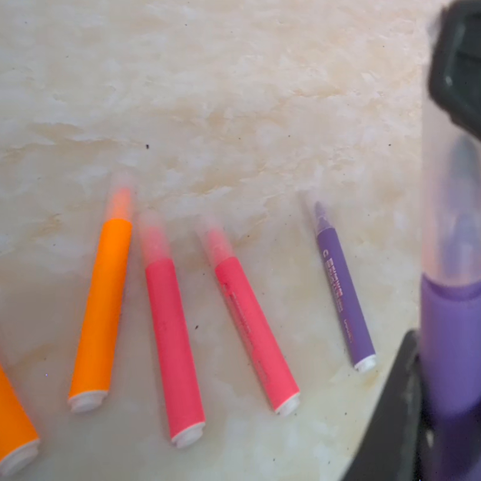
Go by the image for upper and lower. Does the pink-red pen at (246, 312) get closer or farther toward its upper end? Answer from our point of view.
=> Farther.
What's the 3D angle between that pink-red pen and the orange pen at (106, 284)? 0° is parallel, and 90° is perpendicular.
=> 20°.
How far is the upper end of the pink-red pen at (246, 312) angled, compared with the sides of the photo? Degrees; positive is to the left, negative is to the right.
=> 23
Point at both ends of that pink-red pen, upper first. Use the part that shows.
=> (205, 216) and (290, 413)
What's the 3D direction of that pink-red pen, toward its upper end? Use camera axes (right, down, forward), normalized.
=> [-0.40, -0.82, 0.41]
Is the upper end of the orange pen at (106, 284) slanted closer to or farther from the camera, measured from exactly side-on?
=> Farther.
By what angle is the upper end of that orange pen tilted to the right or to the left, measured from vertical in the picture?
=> 10° right.
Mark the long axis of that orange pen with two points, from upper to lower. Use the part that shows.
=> (127, 175) and (83, 412)
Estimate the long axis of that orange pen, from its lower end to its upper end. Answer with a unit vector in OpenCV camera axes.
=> [-0.06, -0.86, 0.51]
